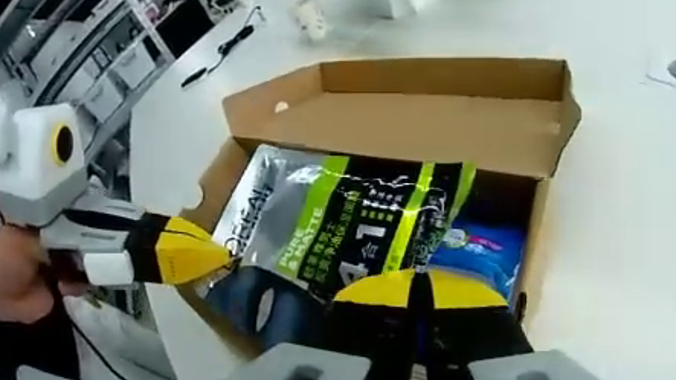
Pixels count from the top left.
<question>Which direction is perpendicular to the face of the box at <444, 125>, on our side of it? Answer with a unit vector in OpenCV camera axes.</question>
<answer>(-0.20, -0.86, -0.47)</answer>
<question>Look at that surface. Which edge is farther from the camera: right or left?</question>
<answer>left</answer>
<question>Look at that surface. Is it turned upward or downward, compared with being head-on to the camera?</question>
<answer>up</answer>
